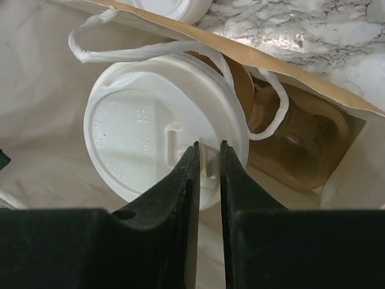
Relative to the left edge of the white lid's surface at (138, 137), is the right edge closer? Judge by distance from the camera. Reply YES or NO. YES
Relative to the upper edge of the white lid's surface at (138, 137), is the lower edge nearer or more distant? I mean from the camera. More distant
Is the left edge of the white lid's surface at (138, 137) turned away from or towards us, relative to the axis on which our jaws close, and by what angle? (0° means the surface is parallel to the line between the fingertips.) 18 deg away
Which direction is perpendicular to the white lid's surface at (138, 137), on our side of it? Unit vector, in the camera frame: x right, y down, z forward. x=-0.39, y=0.39, z=-0.83
